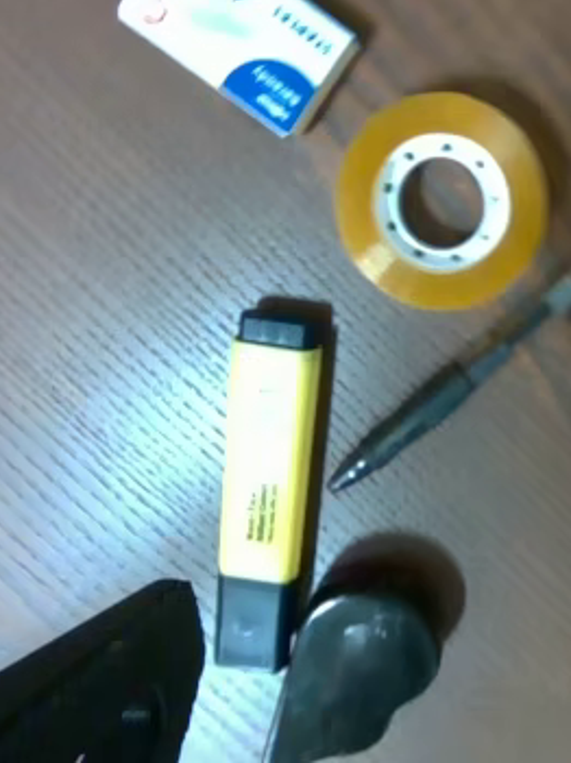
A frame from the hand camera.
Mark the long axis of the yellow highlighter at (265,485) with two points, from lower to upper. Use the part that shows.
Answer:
(254,671) and (276,312)
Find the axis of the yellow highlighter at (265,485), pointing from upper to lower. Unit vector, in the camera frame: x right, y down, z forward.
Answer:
x=-0.06, y=0.95, z=0.30
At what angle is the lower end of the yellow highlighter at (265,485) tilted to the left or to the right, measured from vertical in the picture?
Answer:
4° left
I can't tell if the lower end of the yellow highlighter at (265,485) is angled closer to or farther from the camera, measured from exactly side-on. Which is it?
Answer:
farther
